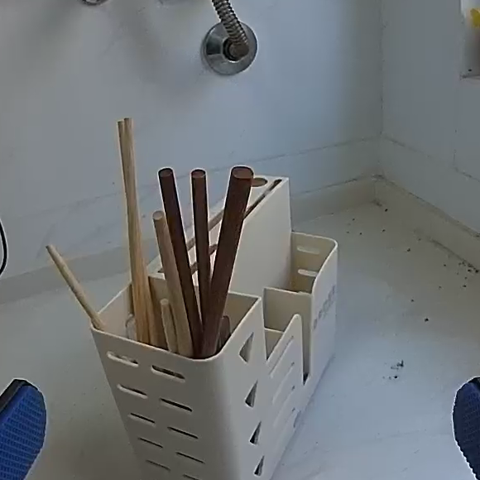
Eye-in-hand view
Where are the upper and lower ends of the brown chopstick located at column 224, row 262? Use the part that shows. column 243, row 166 and column 206, row 358
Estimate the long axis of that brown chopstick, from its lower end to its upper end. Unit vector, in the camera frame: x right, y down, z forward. (0.16, -0.74, -0.65)
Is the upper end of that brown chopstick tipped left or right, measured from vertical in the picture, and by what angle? 11° right
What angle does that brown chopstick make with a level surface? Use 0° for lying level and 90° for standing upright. 72°
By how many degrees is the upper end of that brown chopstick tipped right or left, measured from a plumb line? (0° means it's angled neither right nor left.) 13° right
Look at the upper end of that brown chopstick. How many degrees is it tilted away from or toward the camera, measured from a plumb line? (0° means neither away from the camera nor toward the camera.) 13° toward
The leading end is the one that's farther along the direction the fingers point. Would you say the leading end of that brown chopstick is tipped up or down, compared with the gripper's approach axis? down
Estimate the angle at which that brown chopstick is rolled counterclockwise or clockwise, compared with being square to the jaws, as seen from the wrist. 10° clockwise
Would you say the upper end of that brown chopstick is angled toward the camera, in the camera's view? yes
